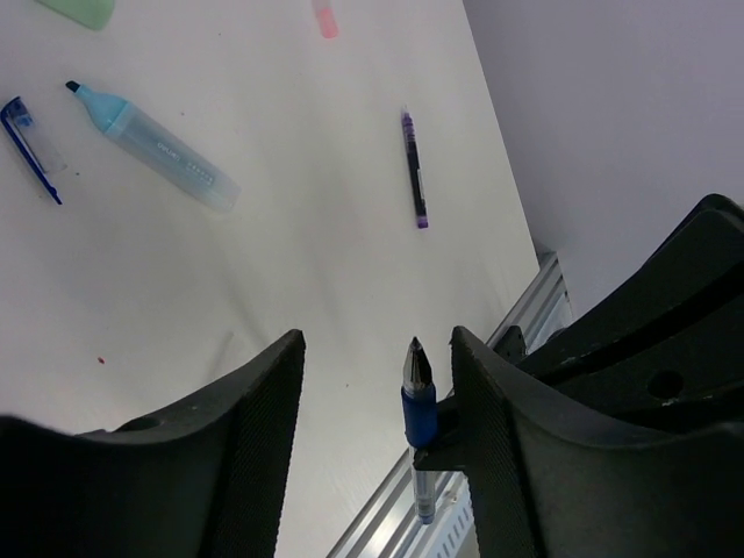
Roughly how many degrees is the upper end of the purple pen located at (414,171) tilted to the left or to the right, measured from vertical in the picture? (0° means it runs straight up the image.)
9° to the left.
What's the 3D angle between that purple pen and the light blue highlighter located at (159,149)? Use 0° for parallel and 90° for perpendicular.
57°.
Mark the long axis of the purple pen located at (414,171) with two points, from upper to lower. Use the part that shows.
(405,110) and (423,228)
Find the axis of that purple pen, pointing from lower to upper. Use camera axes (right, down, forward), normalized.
(-0.15, -0.99, 0.00)
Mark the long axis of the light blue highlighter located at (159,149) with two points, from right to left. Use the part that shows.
(235,203) and (67,83)
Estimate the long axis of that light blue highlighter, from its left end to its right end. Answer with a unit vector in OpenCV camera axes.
(0.61, 0.46, 0.64)
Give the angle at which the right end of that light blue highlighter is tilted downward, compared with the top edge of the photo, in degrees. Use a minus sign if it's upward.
35
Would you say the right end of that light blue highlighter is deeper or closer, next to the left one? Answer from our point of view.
Deeper.
